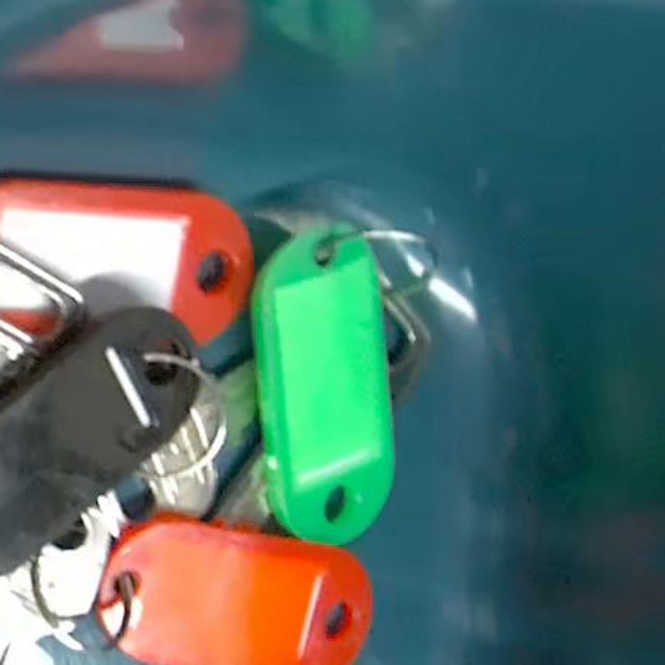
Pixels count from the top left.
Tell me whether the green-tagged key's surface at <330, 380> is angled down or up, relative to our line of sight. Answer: Down.
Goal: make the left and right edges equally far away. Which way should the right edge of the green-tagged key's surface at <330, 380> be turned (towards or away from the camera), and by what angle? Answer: Turn it 41 degrees towards the camera.
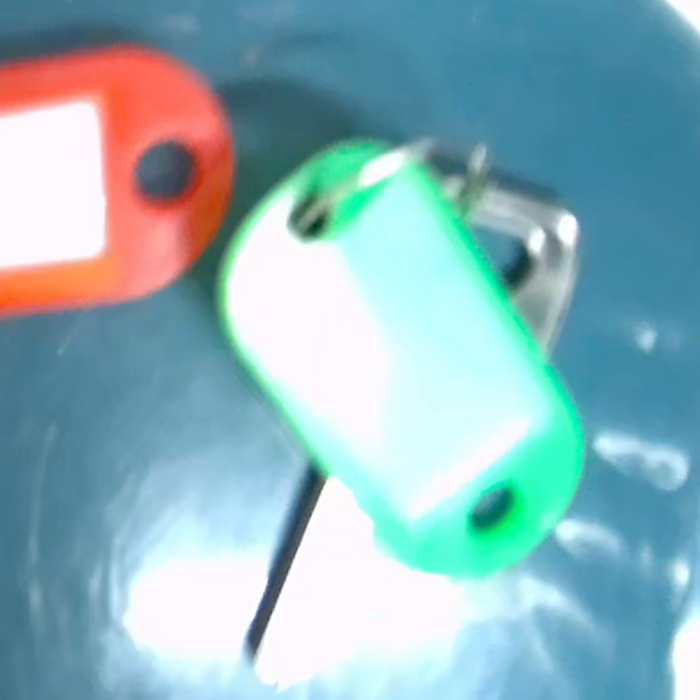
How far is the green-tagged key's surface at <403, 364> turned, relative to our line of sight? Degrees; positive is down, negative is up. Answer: 24
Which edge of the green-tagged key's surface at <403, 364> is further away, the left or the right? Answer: The right edge.
